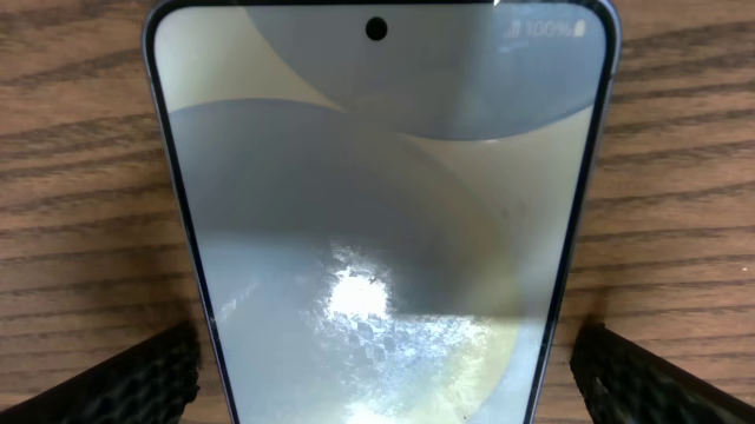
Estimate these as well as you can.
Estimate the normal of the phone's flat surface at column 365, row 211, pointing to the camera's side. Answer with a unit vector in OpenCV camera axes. [-0.01, 0.38, -0.93]
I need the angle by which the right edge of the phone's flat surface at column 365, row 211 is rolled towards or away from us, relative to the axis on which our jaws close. 0°
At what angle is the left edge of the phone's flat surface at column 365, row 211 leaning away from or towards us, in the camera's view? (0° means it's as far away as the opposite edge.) away by 3°
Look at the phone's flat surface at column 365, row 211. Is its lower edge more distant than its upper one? yep
